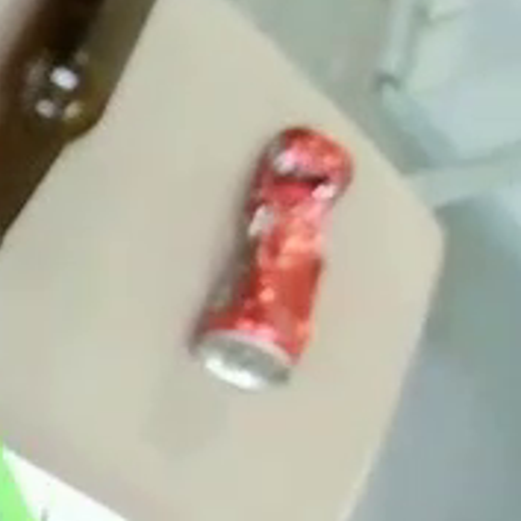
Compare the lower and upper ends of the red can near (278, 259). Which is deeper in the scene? Upper.
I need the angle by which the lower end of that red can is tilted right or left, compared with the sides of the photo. Left by 15 degrees.
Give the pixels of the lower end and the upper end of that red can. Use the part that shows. (241, 389) and (308, 128)
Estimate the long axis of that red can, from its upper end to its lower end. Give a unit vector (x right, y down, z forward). (-0.25, 0.88, -0.41)
